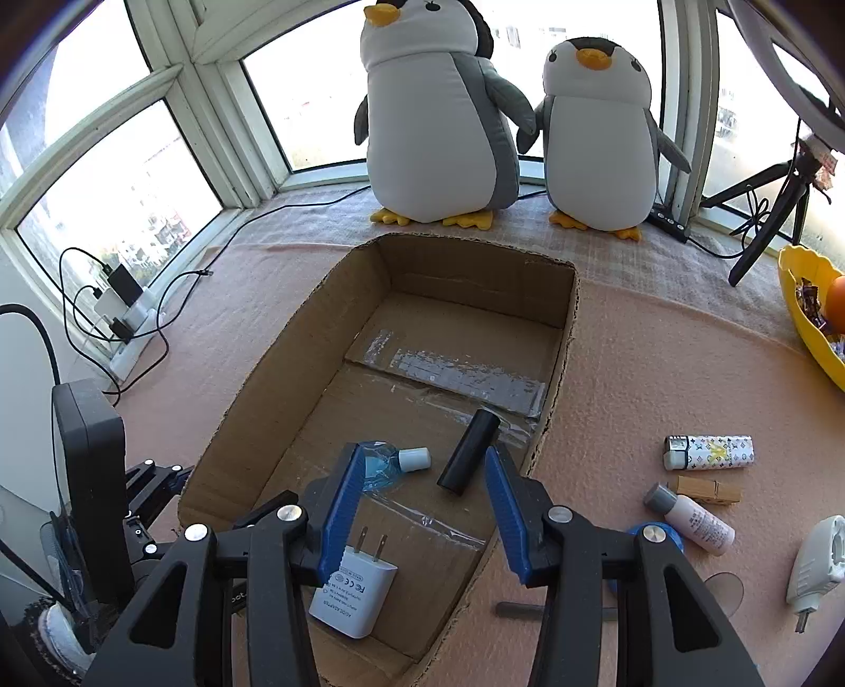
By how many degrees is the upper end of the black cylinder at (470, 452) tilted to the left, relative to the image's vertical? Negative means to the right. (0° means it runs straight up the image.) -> -30
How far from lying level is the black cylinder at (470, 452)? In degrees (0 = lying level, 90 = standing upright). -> 2°
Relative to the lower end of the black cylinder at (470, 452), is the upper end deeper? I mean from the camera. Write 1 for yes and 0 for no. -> 1
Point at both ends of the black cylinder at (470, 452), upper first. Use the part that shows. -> (492, 412) and (447, 490)
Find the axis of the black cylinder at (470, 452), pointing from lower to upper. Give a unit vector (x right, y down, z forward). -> (0.52, -0.76, 0.39)
